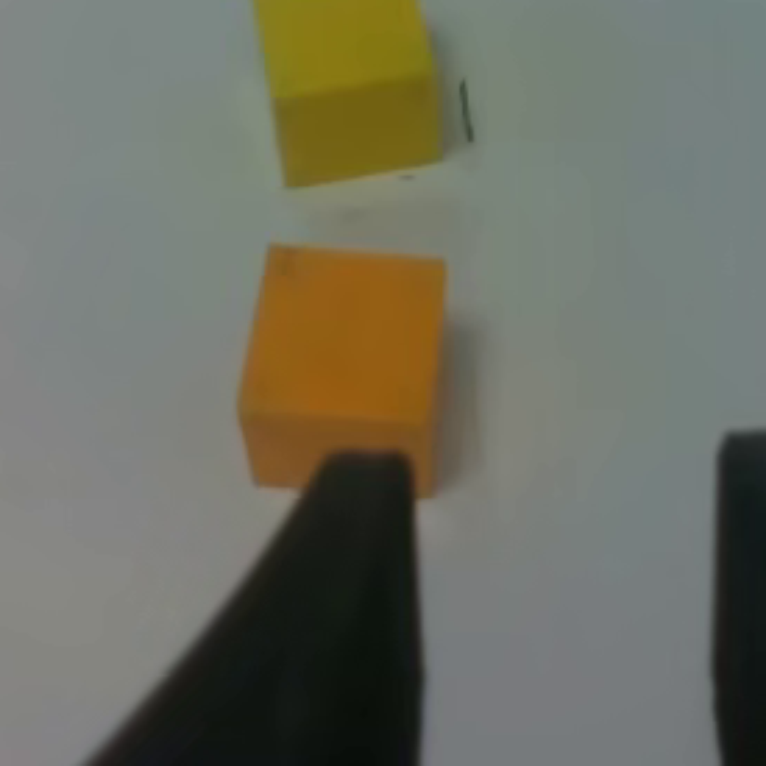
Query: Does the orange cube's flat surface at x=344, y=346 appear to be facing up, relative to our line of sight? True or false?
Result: true
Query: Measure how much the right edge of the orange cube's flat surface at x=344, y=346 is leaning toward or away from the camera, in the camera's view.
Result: toward by 3°
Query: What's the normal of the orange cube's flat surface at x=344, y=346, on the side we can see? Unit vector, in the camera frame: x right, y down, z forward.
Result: x=-0.02, y=-0.48, z=-0.88
